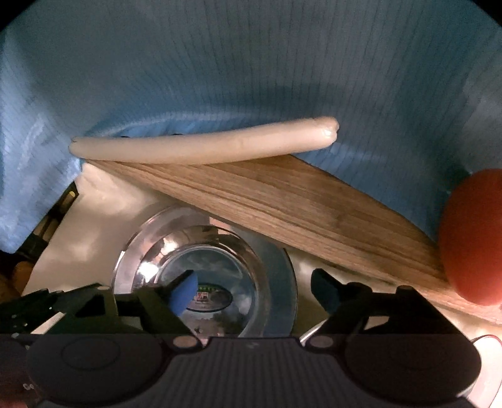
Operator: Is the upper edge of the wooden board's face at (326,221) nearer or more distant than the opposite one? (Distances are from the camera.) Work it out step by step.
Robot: Normal (right, down, forward): [-0.20, -0.45, -0.87]
Result: more distant
